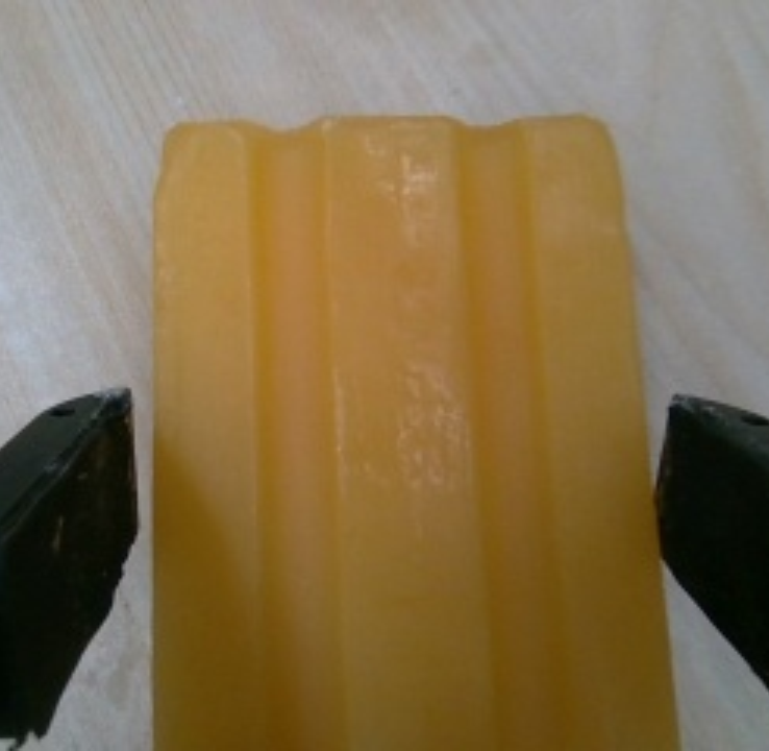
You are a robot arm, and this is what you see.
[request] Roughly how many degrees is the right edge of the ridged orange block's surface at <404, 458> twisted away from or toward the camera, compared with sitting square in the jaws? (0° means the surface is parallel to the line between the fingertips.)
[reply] Away from the camera by 2 deg
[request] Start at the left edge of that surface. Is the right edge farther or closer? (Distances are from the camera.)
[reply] Farther
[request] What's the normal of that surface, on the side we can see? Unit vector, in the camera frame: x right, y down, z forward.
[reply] (0.12, -0.12, -0.99)
